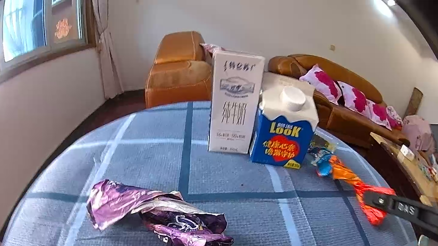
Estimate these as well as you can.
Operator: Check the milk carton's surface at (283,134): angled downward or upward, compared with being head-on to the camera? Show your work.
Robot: Normal (right, down, forward): x=-0.01, y=0.40, z=-0.92
Result: down
